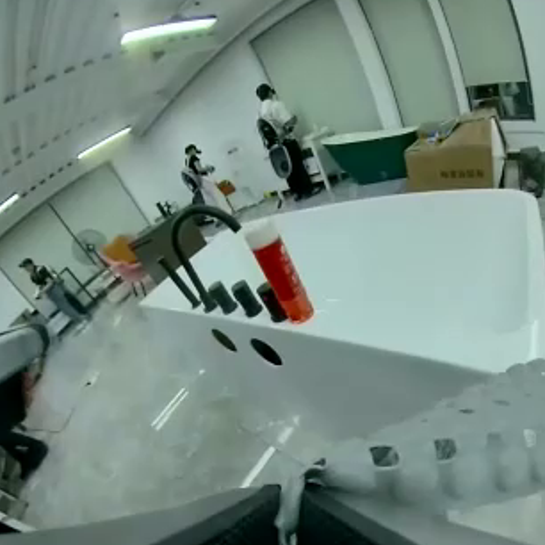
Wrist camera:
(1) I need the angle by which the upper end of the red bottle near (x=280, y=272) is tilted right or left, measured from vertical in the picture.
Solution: 26° left
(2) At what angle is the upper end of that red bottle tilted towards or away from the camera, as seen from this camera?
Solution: 27° towards the camera
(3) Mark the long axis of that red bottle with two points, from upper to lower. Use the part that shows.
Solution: (x=255, y=221) and (x=304, y=320)
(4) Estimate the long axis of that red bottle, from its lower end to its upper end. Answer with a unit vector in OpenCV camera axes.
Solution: (-0.41, -0.80, -0.43)
